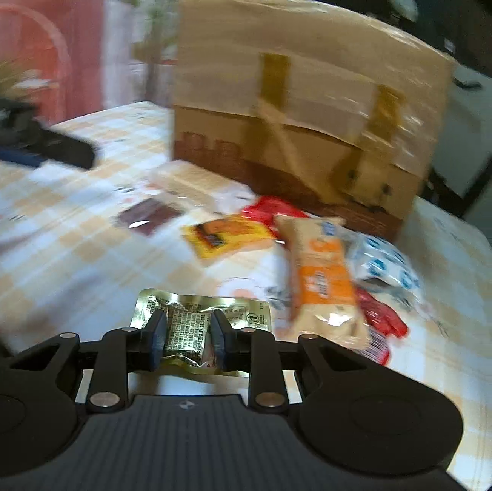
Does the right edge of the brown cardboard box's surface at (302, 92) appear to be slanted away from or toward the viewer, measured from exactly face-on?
Toward.
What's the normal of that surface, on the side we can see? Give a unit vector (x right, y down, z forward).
(-0.37, 0.54, -0.75)
